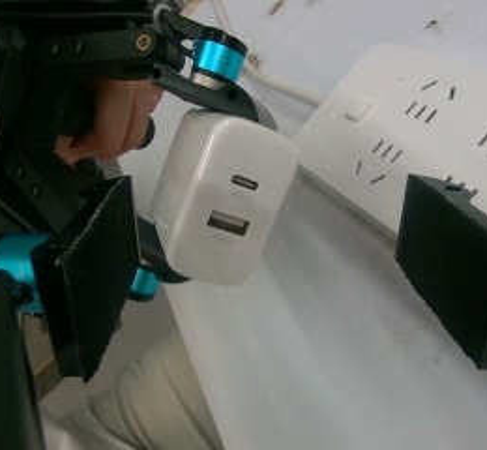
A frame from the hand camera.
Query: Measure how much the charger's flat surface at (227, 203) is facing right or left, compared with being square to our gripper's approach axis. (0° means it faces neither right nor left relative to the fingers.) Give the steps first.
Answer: Normal (right, down, forward): (0.15, 0.31, -0.94)
Fingers: (-0.02, -0.31, 0.95)
Result: right by 7 degrees
